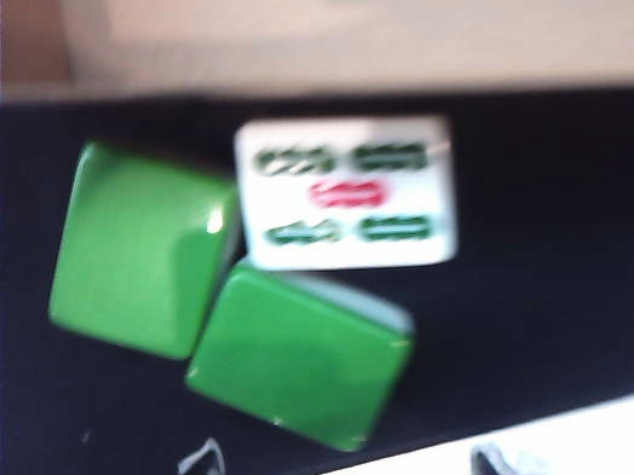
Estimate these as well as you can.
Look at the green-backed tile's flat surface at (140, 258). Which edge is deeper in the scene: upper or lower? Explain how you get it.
Normal (right, down, forward): (-0.14, 0.18, -0.97)
Result: Lower.
